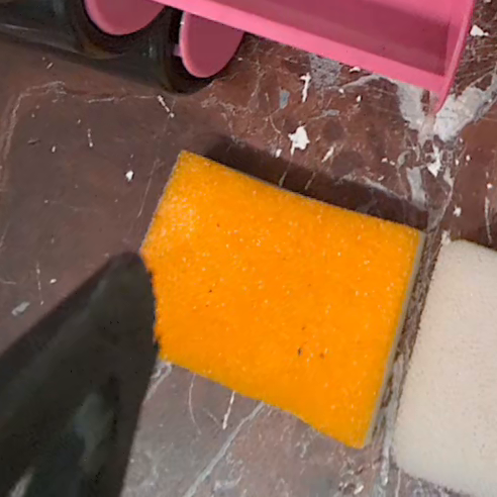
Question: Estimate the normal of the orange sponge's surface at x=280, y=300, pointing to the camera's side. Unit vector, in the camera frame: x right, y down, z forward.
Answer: (-0.40, -0.06, -0.92)

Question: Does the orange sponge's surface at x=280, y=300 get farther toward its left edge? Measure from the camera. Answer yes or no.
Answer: yes

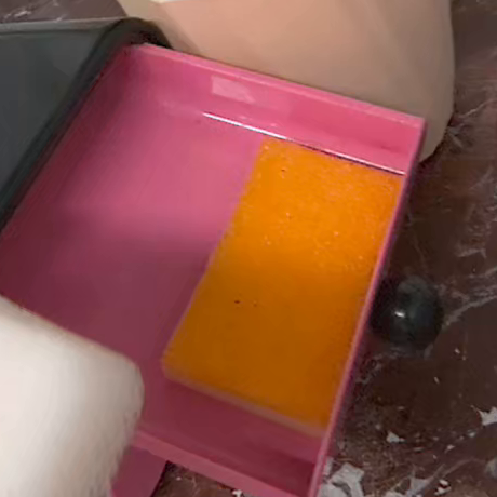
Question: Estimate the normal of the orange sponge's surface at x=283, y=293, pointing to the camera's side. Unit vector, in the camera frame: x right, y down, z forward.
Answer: (-0.12, -0.53, -0.84)

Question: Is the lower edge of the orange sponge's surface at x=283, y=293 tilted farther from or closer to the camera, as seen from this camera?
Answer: closer

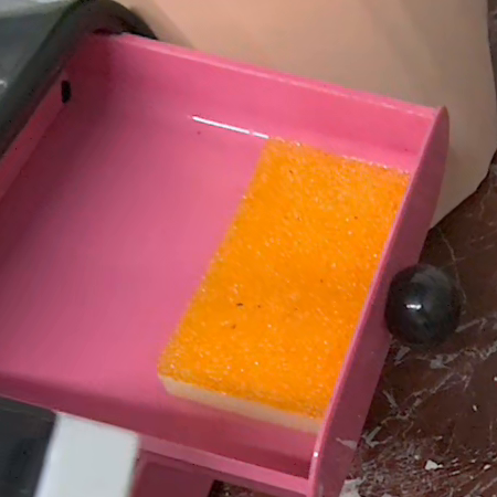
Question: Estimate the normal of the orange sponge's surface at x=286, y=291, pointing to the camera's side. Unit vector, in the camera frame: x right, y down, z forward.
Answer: (-0.22, -0.65, -0.72)

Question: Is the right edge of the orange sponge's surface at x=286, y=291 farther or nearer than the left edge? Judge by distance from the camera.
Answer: nearer

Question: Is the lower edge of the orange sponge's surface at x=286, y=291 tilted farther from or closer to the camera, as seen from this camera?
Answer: closer

